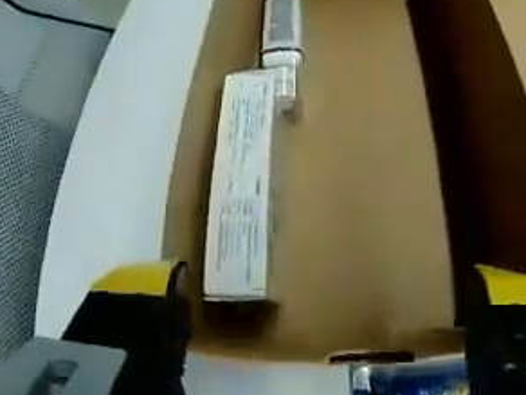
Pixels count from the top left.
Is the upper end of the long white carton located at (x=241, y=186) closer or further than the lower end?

further

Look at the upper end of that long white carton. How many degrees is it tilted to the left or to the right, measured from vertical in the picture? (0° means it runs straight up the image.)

5 degrees right

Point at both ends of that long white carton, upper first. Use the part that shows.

(x=254, y=70) and (x=234, y=302)

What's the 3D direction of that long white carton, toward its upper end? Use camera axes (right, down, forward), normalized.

x=0.06, y=-0.94, z=0.33

